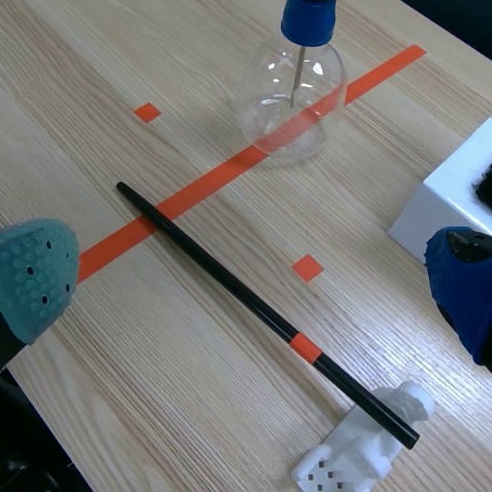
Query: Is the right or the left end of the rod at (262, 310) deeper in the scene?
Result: The left end.
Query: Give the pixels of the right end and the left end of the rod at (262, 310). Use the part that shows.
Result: (415, 443) and (118, 183)
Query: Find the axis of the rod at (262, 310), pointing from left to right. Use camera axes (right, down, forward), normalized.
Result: [0.70, 0.58, -0.41]
